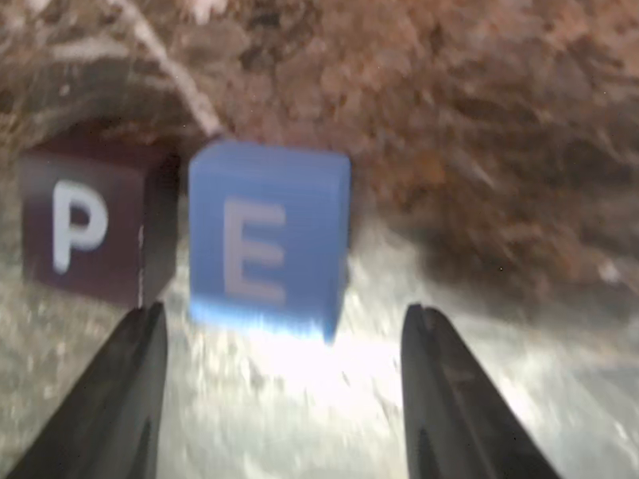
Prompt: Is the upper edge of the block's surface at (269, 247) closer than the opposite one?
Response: yes

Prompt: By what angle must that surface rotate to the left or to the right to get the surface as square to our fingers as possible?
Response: turn it right by 16 degrees

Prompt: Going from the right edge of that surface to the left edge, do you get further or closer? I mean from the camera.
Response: further

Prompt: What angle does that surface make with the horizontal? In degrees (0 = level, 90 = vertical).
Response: 1 degree

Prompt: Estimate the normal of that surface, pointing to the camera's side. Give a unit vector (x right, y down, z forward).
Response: [-0.19, 0.44, -0.88]

